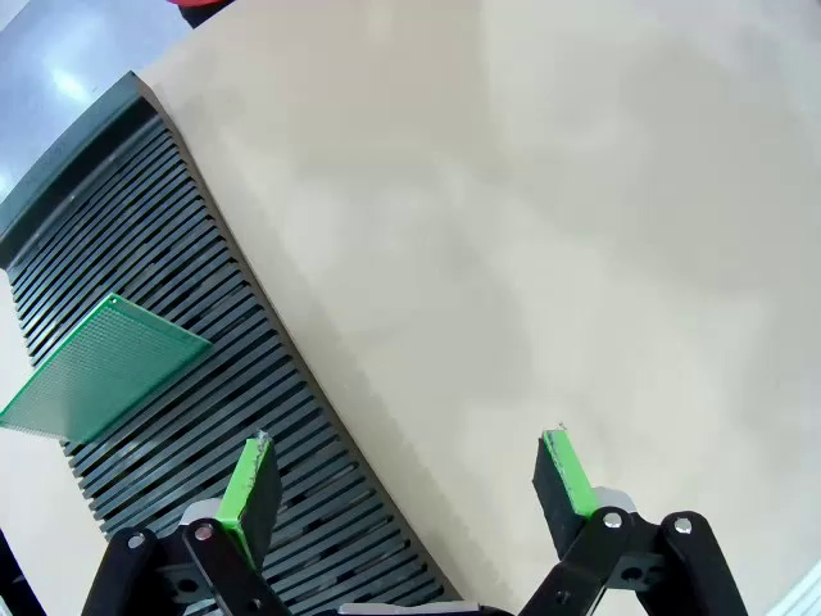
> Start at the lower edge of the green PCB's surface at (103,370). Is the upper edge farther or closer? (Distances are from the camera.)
Closer.
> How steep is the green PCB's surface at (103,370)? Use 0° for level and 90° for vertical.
76°.
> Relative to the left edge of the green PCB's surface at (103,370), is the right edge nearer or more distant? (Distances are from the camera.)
More distant.
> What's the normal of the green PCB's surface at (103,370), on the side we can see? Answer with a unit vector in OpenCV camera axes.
x=0.51, y=0.76, z=-0.40
